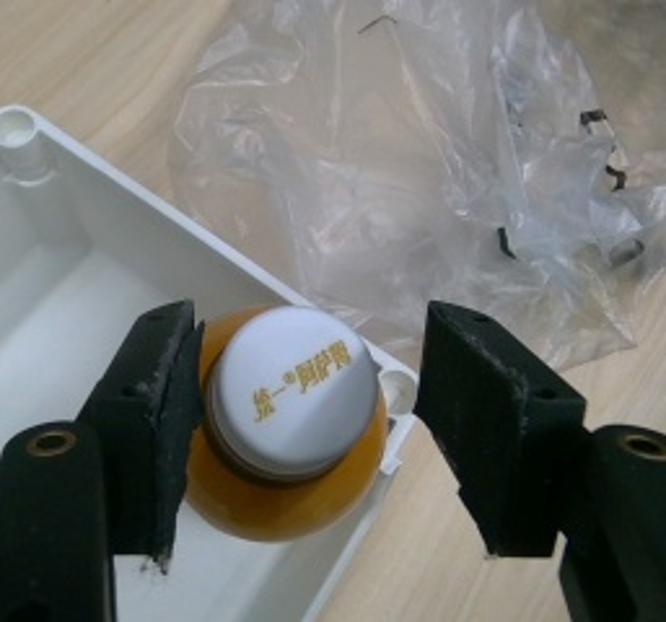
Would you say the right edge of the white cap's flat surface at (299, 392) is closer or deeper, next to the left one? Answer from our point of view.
deeper
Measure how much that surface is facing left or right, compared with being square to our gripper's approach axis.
11 degrees right
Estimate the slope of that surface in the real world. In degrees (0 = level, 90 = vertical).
7 degrees
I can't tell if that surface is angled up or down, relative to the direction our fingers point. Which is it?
up
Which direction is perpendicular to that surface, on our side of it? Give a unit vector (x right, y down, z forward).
(0.28, -0.21, -0.94)
